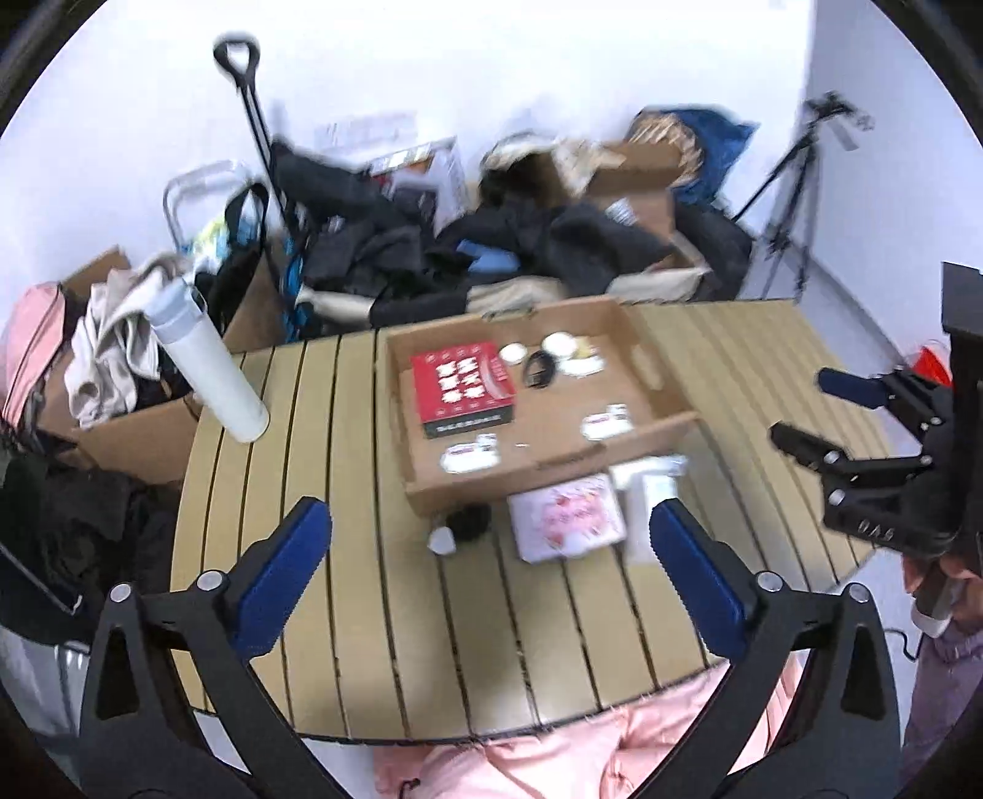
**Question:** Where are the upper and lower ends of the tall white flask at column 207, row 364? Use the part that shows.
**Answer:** column 162, row 288 and column 259, row 436

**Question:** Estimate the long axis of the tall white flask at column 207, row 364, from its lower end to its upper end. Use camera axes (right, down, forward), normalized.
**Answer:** (0.02, -0.61, -0.79)

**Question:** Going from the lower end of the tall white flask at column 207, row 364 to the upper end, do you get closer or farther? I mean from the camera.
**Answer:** Closer

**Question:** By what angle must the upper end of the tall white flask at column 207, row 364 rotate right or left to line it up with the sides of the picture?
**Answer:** Turn it right by 33°

